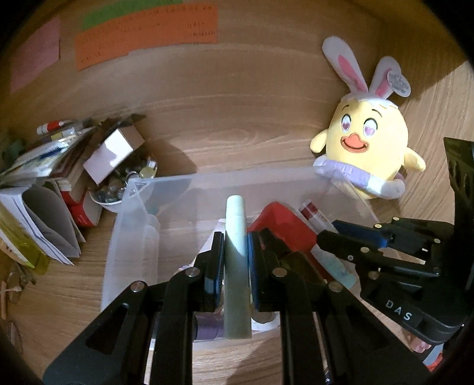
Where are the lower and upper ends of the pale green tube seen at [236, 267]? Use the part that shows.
[238, 338] and [235, 195]
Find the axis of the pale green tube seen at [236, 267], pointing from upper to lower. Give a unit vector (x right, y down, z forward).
(0.02, 0.82, -0.57)
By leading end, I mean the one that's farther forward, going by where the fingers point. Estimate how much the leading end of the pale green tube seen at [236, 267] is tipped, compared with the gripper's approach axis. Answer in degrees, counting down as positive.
-40
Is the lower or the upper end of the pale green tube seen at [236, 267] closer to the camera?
The lower end.
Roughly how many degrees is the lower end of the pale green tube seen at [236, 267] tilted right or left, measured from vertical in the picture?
1 degree right.
